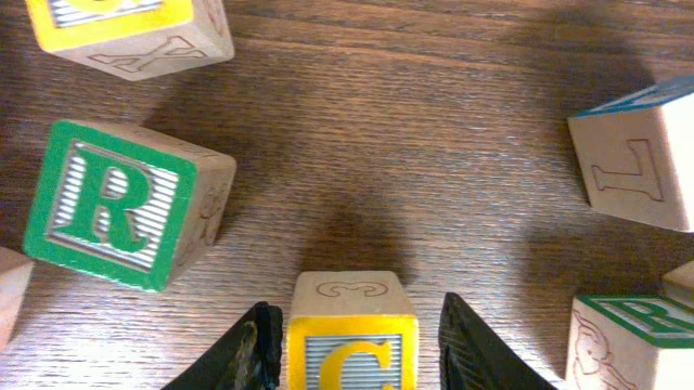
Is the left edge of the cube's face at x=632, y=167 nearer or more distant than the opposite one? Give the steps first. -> Normal (right, down, forward): (-0.94, 0.35, 0.01)
Result: More distant.
